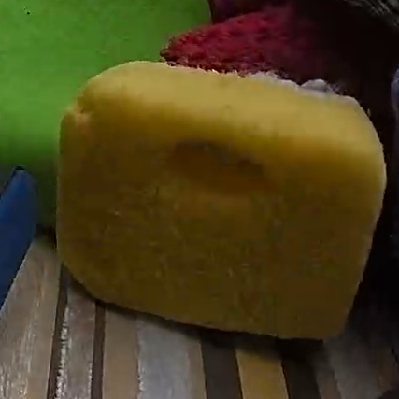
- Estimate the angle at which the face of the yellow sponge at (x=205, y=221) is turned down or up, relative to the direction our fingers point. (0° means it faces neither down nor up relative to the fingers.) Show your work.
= Normal (right, down, forward): (-0.20, 0.46, -0.86)
Fingers: (0.00, -0.55, 0.83)
Result: up by 5 degrees
